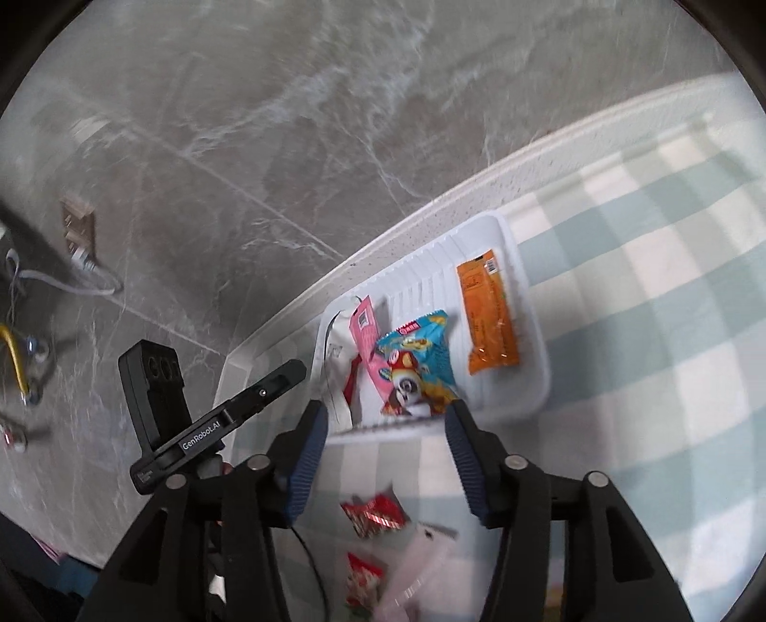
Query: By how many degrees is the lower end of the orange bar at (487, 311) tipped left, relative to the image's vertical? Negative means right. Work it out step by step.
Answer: Ends: lower (498, 371); upper (472, 252)
Result: -12
